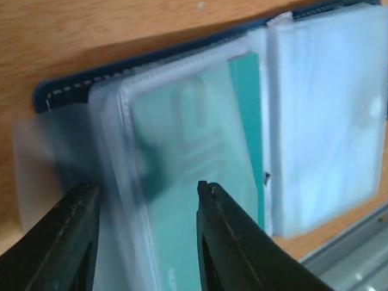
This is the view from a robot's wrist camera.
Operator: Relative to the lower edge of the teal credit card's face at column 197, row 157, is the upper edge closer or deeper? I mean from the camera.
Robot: closer
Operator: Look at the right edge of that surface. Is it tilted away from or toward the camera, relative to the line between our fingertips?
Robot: away from the camera
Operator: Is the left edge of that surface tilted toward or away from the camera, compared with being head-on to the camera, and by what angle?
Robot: 44 degrees toward the camera
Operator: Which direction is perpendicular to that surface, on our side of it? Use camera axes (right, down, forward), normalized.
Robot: (0.65, 0.30, -0.69)
